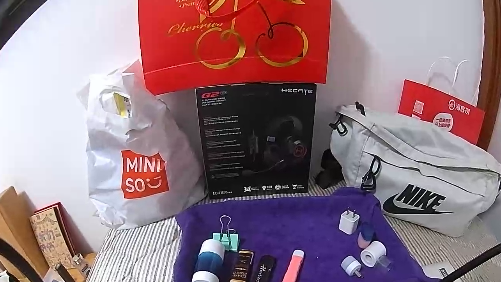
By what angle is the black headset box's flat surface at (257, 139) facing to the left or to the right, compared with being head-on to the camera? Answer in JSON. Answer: {"direction": "right", "degrees": 5}
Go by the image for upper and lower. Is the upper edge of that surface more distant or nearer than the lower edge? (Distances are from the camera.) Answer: nearer
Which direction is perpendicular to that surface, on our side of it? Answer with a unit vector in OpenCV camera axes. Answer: [0.05, 0.33, -0.94]
